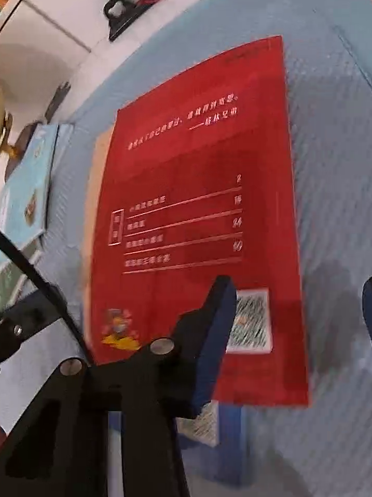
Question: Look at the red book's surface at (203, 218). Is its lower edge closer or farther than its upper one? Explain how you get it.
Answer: Normal (right, down, forward): x=-0.63, y=-0.19, z=-0.75
Result: closer

